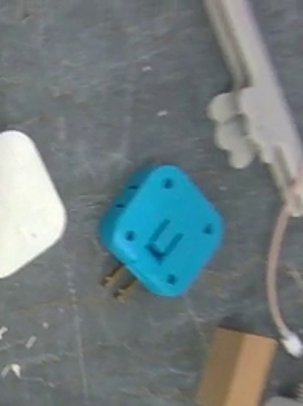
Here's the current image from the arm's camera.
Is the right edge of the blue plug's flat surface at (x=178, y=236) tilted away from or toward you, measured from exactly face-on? away from me
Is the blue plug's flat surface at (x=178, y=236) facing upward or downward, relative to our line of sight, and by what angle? 6° downward
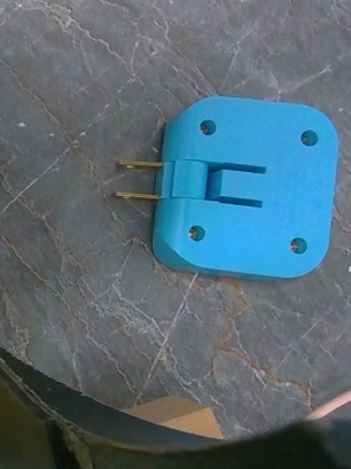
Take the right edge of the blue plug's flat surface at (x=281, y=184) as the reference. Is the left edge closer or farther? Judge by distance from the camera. closer
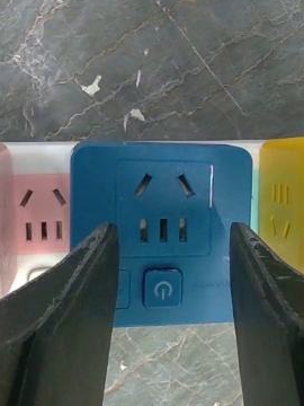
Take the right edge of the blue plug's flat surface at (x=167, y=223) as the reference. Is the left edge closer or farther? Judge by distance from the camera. closer
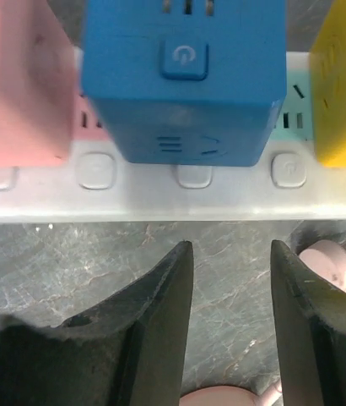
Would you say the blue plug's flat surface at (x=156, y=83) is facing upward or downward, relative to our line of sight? upward
